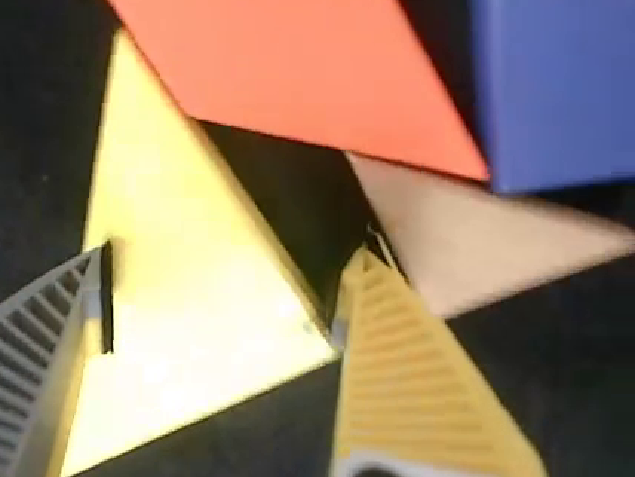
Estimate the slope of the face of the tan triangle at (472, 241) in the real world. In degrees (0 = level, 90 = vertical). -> 4°.
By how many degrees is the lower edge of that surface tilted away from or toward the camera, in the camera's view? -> Away by 28°.
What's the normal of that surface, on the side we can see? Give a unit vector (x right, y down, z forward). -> [0.03, 0.46, -0.89]
